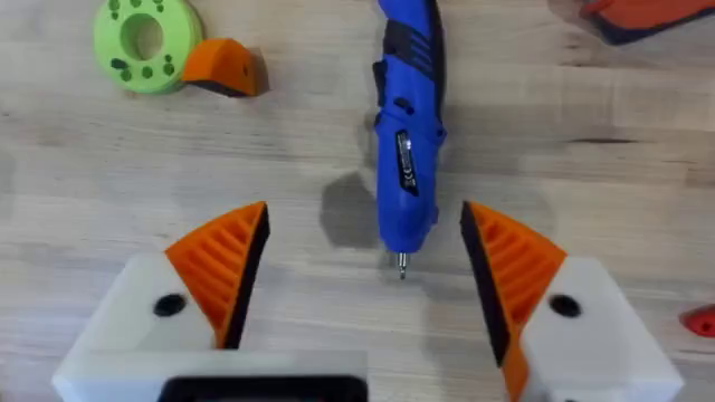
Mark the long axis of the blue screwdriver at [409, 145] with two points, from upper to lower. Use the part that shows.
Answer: [414, 0] and [403, 278]
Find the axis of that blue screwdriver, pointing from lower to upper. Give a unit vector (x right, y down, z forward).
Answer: (0.03, -1.00, -0.09)
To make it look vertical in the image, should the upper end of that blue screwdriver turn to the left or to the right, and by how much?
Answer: Turn it left by 2 degrees
